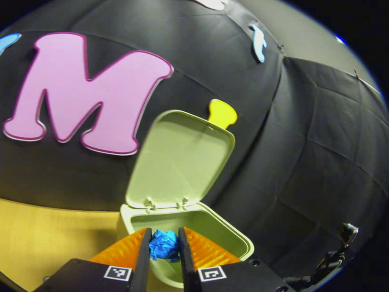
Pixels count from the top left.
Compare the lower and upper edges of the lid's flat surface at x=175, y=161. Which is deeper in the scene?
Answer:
The lower edge
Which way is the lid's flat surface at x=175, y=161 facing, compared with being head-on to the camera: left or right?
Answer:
Right
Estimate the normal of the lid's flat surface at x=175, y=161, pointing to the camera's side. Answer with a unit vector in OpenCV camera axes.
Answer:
x=0.58, y=0.34, z=-0.74
